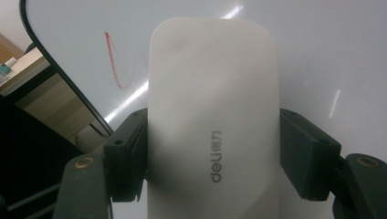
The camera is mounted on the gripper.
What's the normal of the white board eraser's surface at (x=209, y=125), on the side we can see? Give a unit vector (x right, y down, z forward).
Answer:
(0.06, -0.09, -0.99)
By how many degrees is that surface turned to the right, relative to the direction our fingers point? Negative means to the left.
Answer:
4
